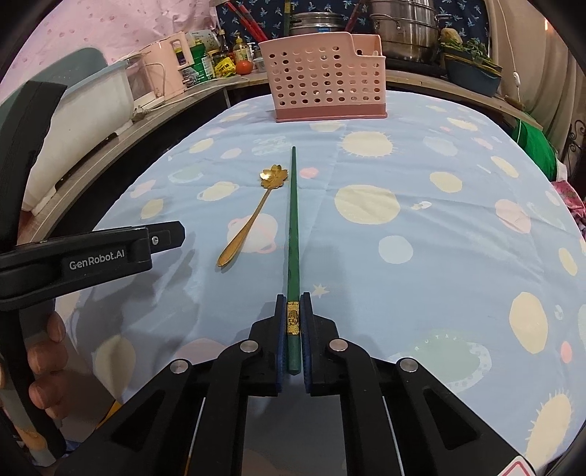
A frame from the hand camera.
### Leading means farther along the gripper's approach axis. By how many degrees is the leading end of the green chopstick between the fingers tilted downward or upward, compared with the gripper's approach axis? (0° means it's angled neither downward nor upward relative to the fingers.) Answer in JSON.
{"direction": "up", "degrees": 31}

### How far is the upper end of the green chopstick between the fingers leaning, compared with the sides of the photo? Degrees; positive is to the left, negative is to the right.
0

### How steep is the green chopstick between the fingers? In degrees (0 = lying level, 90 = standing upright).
4 degrees.

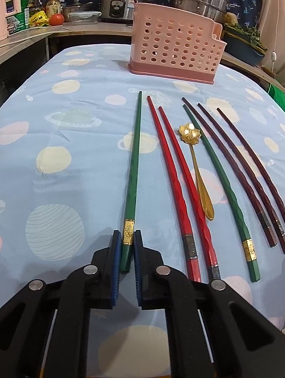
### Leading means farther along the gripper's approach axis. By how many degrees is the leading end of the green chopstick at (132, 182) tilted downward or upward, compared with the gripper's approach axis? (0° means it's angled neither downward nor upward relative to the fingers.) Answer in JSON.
{"direction": "up", "degrees": 43}

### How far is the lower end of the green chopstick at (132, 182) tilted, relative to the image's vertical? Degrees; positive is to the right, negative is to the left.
-5

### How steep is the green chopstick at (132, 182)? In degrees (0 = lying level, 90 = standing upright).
0 degrees.

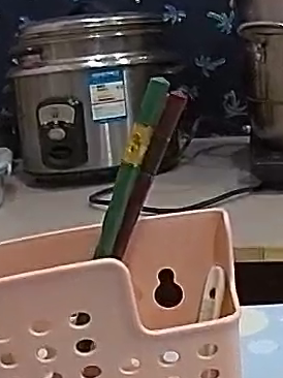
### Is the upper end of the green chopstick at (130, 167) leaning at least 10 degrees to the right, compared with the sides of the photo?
Yes.

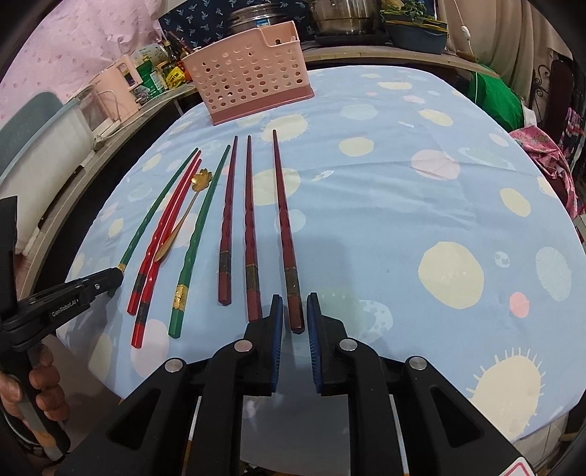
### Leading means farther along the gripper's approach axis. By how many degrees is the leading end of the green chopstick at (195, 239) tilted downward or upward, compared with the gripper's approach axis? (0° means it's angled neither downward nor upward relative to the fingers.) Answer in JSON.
{"direction": "up", "degrees": 39}

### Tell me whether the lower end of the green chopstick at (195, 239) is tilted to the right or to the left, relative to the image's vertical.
Left.

